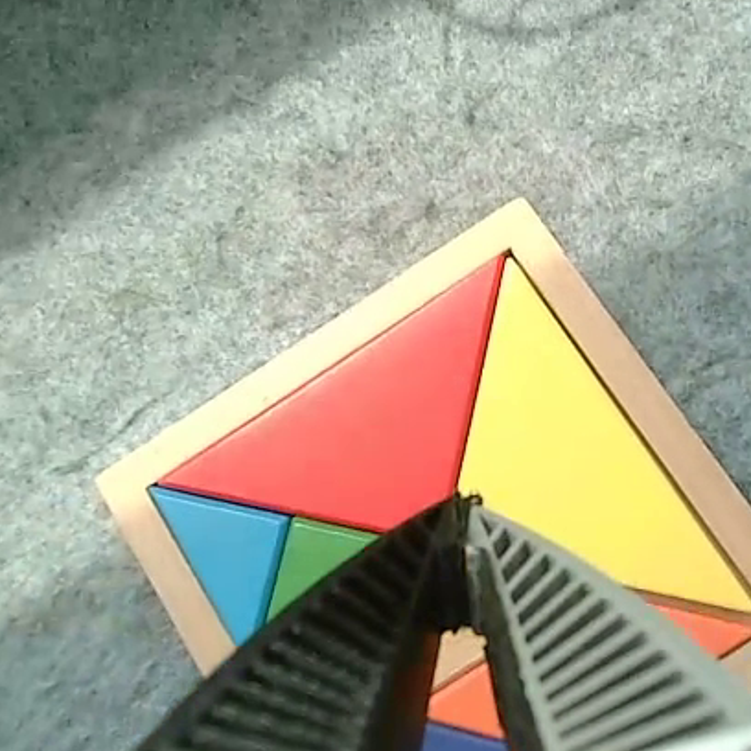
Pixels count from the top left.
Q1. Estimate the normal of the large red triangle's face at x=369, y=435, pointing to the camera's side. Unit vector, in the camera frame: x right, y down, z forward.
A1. x=-0.26, y=-0.21, z=-0.94

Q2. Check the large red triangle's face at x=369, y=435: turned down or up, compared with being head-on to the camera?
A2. Up.

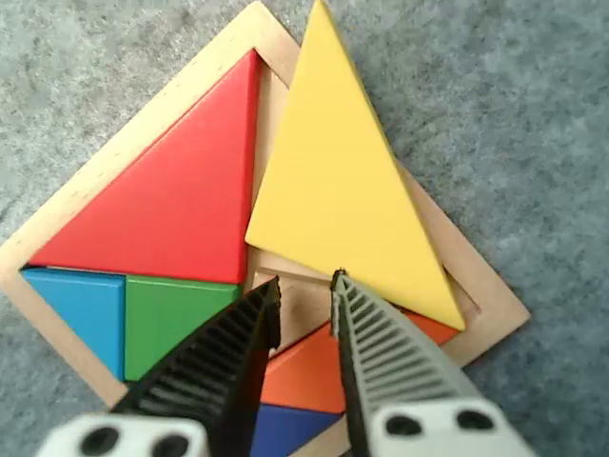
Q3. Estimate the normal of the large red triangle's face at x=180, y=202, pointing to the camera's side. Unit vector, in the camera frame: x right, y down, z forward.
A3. x=-0.11, y=0.12, z=-0.99

